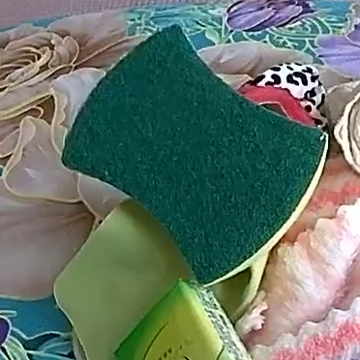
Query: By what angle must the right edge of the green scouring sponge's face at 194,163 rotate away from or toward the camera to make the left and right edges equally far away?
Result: turn it away from the camera by 13°
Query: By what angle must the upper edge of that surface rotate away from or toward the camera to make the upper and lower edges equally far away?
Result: turn it toward the camera by 12°
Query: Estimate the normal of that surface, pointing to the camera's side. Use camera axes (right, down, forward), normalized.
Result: [-0.25, -0.17, -0.95]
